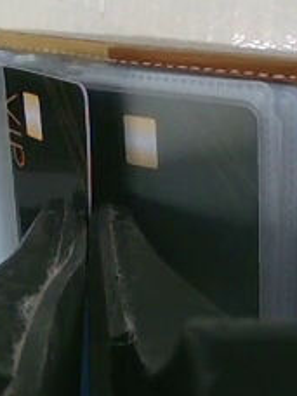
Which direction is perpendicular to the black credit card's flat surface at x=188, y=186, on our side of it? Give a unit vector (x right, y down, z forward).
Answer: [-0.53, 0.33, -0.79]
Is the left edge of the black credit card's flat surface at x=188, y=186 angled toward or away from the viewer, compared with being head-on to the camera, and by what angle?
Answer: 30° away from the viewer
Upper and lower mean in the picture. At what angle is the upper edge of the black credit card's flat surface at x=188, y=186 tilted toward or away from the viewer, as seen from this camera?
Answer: 21° toward the viewer
